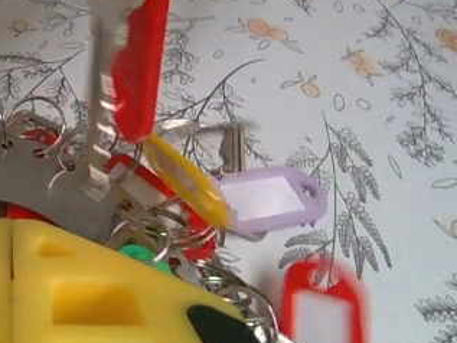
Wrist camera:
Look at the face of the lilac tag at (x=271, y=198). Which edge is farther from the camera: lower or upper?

the upper edge

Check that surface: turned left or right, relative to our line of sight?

right

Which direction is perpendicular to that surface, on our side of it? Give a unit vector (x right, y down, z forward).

[0.36, -0.59, -0.72]

